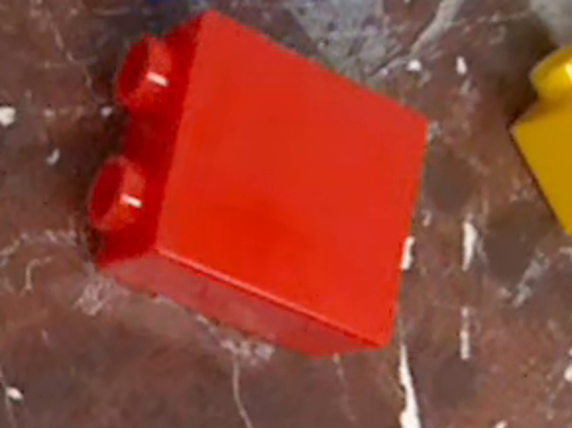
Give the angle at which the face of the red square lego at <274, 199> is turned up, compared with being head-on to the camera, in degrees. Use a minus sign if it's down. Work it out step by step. Normal (right, down, forward): x=0.61, y=-0.16, z=-0.78
Result: 12
